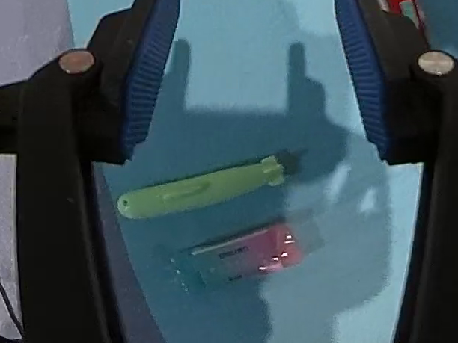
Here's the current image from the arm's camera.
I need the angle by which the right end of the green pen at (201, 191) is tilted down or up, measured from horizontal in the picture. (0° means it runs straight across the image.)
up by 14°

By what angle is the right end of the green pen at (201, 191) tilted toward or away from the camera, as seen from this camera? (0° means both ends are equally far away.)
toward by 4°

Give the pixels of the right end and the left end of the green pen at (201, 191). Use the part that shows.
(284, 167) and (117, 209)

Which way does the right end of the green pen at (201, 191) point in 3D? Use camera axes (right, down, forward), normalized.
[0.95, -0.31, 0.00]

